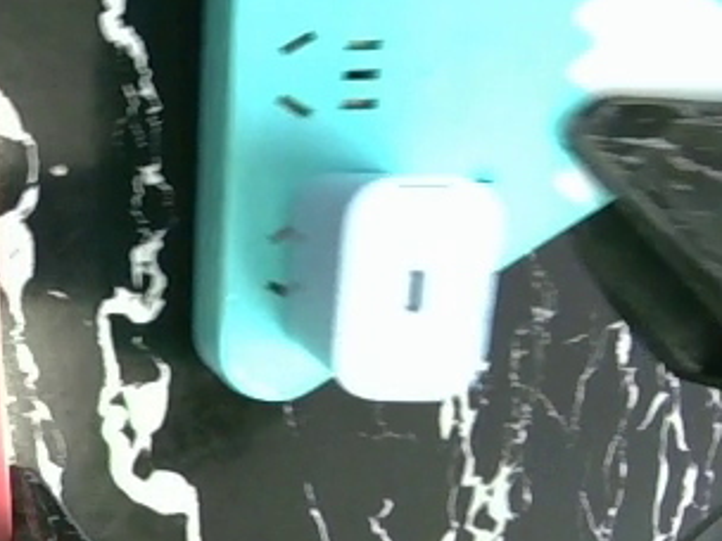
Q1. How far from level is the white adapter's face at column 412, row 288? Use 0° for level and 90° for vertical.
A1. 38 deg

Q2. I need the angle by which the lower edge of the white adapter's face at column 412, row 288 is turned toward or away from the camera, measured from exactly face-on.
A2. away by 10 deg

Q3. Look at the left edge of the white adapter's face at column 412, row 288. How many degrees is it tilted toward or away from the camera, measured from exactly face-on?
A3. toward by 18 deg

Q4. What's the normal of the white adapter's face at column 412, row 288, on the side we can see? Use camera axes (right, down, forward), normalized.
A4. (0.26, 0.14, -0.96)

